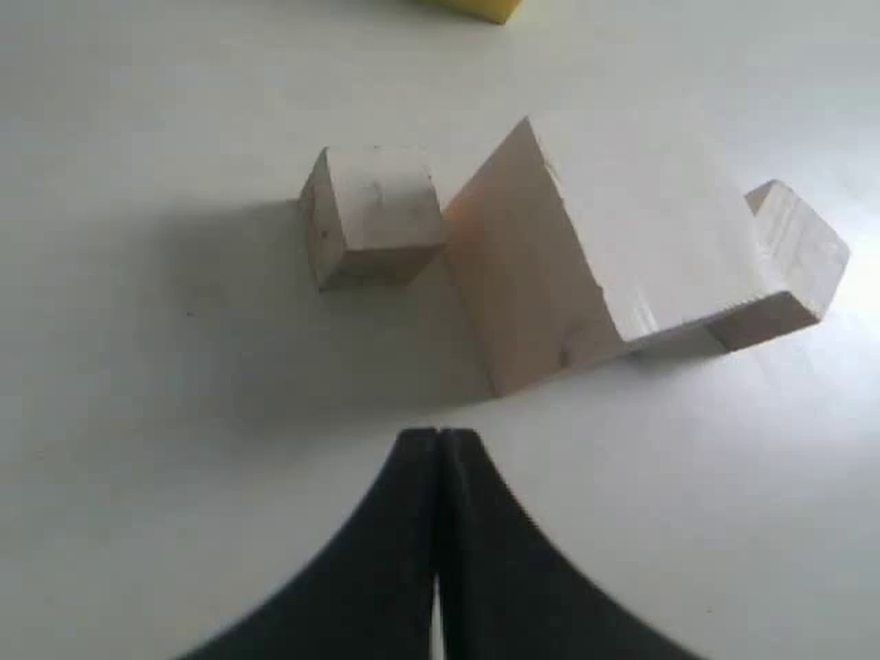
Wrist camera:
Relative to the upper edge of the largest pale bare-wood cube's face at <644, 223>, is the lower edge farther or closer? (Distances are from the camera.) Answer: Closer
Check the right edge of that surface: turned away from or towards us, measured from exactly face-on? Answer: Away from us
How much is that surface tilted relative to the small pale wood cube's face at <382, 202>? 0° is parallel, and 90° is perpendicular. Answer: 1 degree
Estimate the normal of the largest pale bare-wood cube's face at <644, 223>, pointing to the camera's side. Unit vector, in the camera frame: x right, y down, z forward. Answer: [0.38, -0.31, -0.87]
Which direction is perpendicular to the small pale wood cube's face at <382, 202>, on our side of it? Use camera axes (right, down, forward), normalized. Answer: [0.38, -0.30, -0.88]
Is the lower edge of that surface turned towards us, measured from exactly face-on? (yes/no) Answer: Yes
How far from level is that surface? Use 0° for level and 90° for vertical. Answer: 0 degrees
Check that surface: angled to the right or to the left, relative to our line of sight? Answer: To the right
